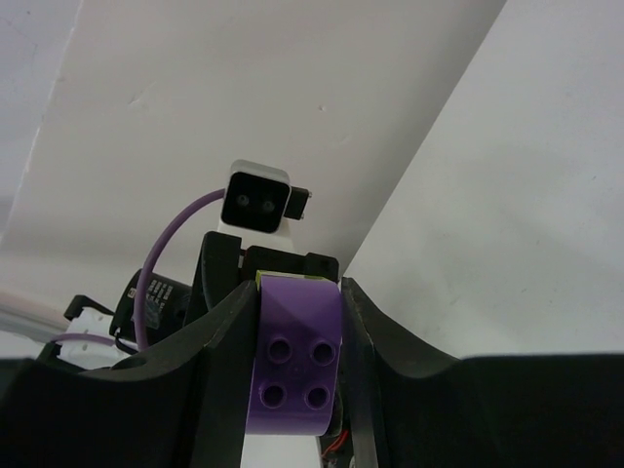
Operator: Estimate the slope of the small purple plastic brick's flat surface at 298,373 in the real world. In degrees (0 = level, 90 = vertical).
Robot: 79 deg
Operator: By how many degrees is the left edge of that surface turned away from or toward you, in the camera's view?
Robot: 5 deg toward me
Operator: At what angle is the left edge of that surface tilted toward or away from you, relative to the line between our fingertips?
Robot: 7 deg toward me
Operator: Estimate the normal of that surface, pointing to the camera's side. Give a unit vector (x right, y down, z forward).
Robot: (0.11, 0.00, -0.99)
